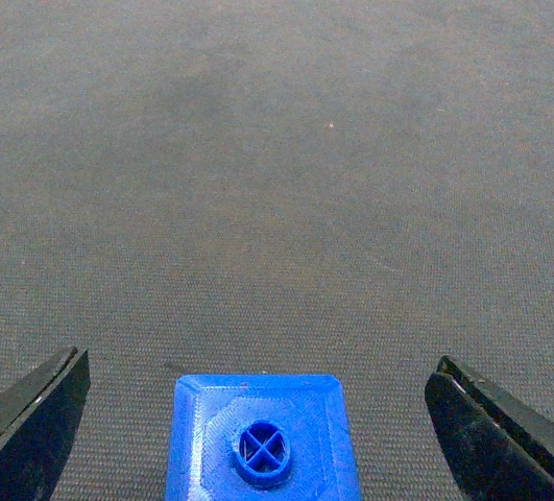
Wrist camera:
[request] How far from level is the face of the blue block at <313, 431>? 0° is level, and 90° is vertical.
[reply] 4°.
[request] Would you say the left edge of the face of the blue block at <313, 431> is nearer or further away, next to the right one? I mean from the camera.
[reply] Nearer.
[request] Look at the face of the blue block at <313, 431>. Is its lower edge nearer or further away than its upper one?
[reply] Nearer.
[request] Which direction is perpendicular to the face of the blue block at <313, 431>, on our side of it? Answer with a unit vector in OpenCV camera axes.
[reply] (0.14, -0.72, -0.68)
